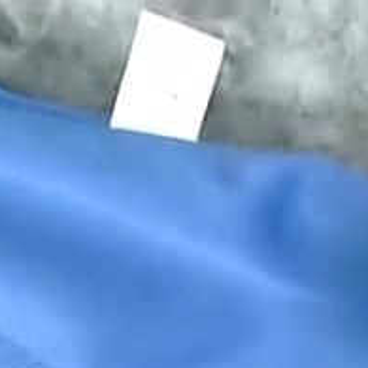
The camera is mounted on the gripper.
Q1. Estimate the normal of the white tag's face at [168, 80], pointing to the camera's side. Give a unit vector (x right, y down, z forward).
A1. (-0.07, 0.20, -0.98)

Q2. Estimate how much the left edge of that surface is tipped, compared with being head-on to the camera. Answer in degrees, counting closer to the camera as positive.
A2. -5

